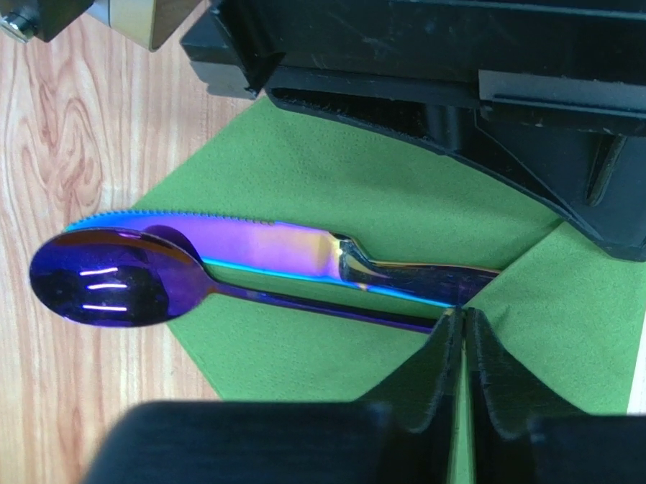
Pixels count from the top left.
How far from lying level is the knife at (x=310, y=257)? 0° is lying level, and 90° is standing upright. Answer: 0°
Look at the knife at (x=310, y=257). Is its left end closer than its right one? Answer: nope
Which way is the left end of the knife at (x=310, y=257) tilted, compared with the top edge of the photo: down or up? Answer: up
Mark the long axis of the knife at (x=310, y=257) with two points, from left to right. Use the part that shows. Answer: (x=73, y=202) and (x=493, y=299)
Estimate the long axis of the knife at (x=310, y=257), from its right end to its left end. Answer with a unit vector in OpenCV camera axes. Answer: (-0.91, -0.21, 0.36)
